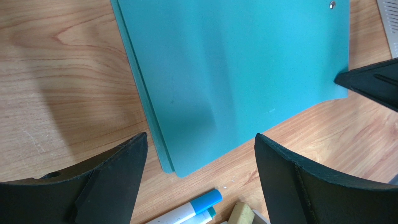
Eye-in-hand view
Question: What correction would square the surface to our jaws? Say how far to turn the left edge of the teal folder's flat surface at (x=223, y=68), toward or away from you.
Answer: Turn it 27 degrees away from me.

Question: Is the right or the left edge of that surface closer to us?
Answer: The left edge.

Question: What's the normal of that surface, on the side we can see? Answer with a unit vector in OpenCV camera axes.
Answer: x=0.44, y=0.19, z=-0.88

